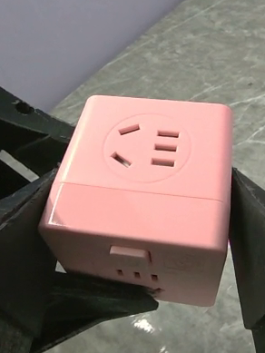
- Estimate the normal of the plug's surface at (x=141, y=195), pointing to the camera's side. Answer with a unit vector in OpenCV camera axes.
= (-0.11, -0.53, -0.84)
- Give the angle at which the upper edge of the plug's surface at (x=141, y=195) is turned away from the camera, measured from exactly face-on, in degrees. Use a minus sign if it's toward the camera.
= 29
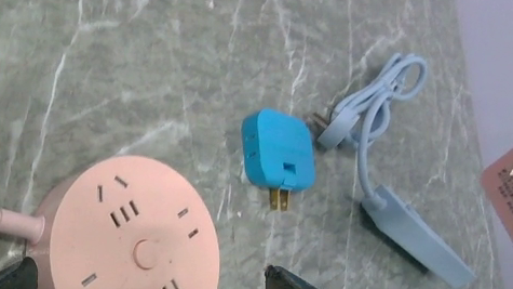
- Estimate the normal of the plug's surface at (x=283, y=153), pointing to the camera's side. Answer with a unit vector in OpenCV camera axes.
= (0.74, -0.26, -0.62)
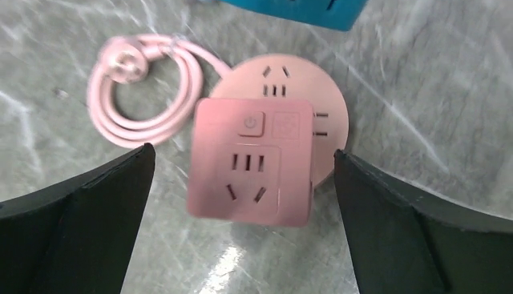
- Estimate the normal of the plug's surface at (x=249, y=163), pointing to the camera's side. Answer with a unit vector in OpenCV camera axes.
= (-0.19, -0.13, -0.97)
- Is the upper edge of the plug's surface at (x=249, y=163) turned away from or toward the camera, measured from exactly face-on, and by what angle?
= 5° away
